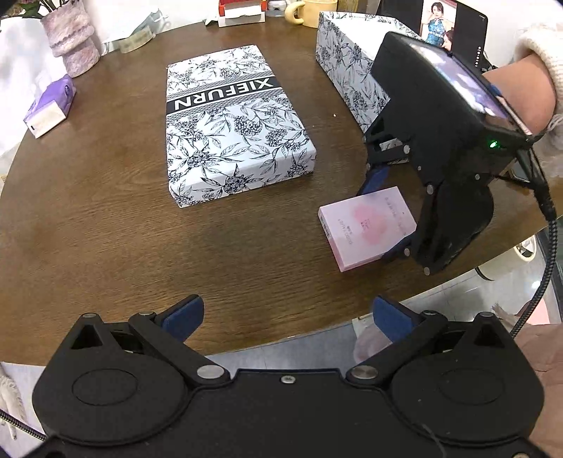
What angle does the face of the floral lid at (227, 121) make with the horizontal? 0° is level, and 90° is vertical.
0°.
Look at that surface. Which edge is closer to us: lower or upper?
The lower edge.
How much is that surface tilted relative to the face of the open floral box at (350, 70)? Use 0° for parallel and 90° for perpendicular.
90°.
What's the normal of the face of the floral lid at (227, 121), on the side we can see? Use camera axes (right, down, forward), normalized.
[0.00, -0.42, -0.91]
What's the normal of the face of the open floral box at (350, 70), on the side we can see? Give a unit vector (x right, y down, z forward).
[-0.97, 0.21, -0.09]
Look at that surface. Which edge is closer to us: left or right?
The right edge.
